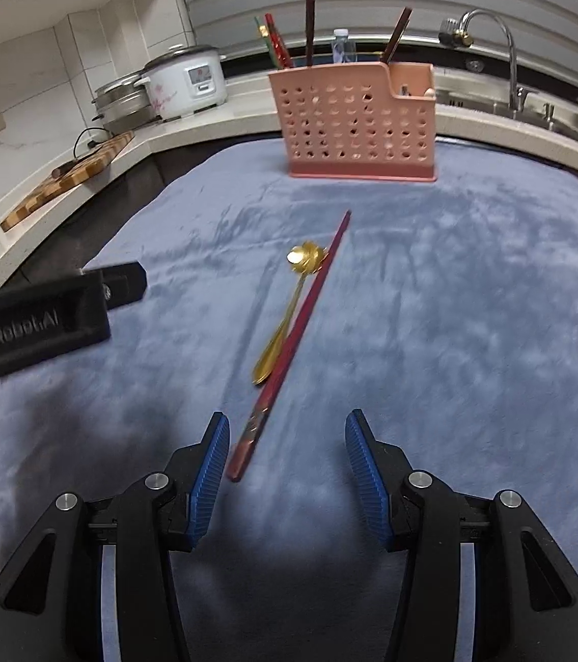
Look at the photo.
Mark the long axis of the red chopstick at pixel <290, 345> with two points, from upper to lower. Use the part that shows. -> <350, 210> and <230, 480>
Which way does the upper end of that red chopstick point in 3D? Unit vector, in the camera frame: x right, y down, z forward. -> [0.34, -0.74, 0.58]
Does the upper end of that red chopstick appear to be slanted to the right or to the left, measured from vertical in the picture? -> right
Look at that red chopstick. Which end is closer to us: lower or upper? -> lower
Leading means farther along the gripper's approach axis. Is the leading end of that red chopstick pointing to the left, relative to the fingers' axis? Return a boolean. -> false
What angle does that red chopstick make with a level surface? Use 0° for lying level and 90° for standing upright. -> 1°
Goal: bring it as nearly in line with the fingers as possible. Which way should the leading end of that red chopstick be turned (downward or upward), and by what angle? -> turn it down by 39°
